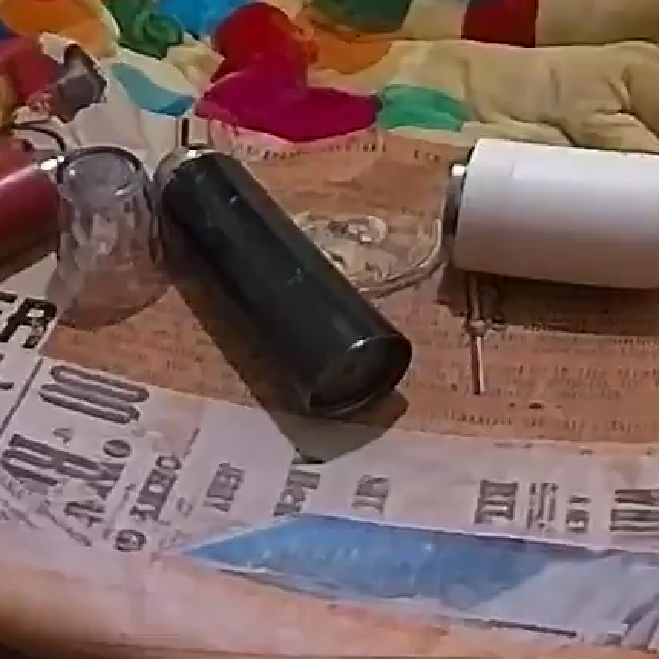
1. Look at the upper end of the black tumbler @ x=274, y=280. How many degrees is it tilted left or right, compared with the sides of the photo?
Left by 39°
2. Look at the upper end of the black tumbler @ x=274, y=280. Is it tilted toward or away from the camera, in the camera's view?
Away
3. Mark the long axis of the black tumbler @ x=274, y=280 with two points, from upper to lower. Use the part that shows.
x=175, y=154 and x=378, y=401
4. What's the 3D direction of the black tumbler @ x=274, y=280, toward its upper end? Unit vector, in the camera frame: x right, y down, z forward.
x=-0.52, y=-0.65, z=0.55
